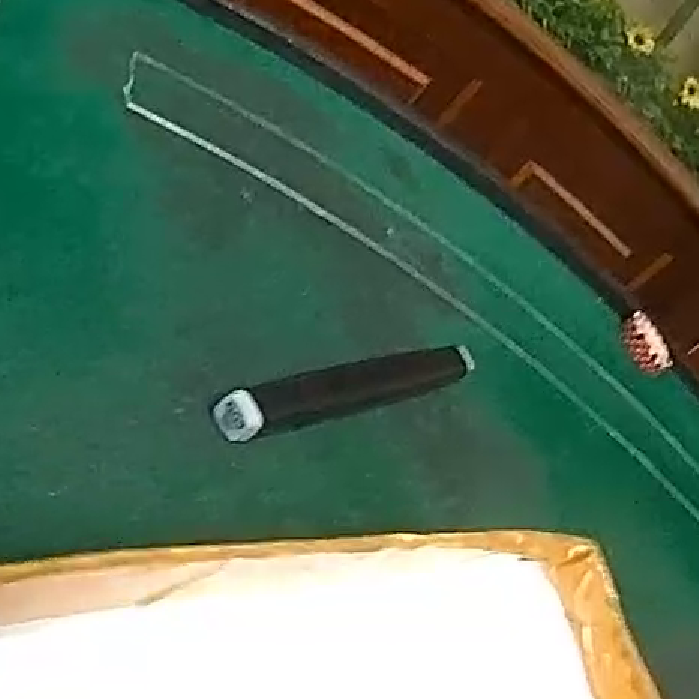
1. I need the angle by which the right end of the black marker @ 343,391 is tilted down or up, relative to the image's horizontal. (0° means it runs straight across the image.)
Up by 14 degrees
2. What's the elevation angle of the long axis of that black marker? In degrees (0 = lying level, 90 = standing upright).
1 degree
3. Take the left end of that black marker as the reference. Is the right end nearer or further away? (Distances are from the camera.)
Further away
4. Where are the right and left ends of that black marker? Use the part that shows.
472,359 and 213,424
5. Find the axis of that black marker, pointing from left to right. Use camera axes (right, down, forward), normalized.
(0.55, -0.12, 0.83)
